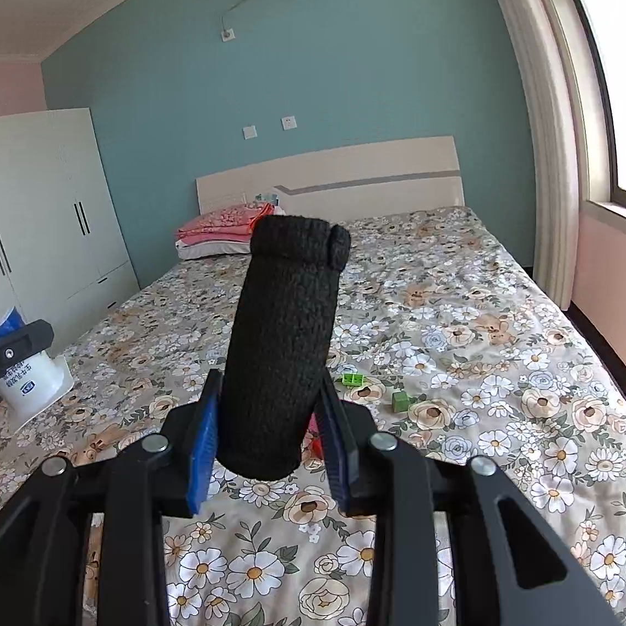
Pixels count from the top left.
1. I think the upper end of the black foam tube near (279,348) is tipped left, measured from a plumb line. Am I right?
no
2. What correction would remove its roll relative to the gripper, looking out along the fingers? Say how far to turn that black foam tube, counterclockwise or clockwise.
turn it counterclockwise by 12 degrees
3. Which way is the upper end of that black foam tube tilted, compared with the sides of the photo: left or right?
right
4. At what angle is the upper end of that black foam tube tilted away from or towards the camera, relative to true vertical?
away by 21 degrees
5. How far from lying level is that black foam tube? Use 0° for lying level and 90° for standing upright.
57 degrees
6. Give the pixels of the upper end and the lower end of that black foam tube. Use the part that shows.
(307,217) and (249,477)
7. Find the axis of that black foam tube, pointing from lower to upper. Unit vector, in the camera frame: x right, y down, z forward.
(0.21, -0.98, -0.02)
